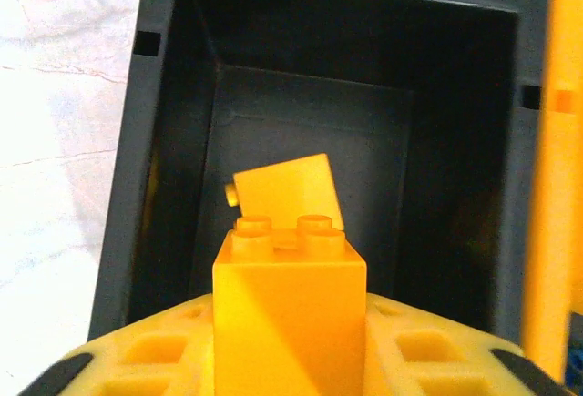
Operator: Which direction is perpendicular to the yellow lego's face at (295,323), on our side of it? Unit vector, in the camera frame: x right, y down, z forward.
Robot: [0.08, 0.10, -0.99]
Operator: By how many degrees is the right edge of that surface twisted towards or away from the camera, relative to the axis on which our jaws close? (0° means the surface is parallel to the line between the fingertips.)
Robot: 4 deg away
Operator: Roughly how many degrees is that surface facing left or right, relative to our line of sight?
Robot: 6 deg right
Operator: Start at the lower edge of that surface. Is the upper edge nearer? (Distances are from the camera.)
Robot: Yes
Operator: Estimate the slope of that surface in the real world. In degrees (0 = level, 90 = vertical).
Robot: 6 deg
